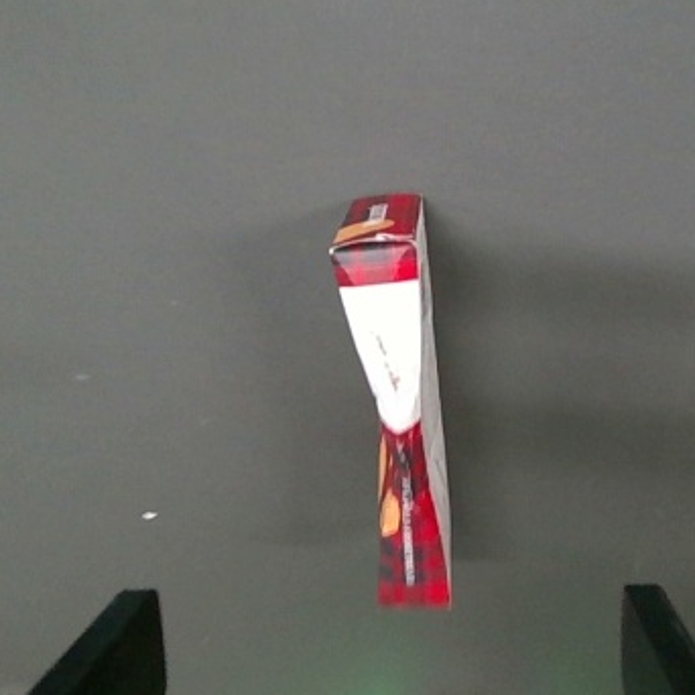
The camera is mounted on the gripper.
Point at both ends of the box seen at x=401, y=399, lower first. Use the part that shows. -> x=428, y=608 and x=375, y=197
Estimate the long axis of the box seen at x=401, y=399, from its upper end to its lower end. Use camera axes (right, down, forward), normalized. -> x=0.14, y=0.91, z=0.40
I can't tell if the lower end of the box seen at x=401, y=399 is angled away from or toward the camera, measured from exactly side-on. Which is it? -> away
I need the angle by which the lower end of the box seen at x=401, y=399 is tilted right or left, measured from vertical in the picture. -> 7 degrees right
